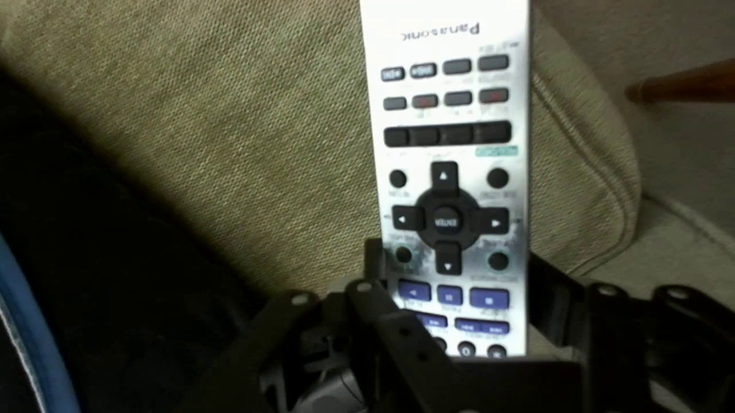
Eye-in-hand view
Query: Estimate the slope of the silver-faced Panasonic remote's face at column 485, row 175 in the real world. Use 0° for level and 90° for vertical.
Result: 9 degrees
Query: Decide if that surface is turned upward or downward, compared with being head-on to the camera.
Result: downward
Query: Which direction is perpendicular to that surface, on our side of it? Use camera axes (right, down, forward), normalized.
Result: x=-0.33, y=0.27, z=-0.90
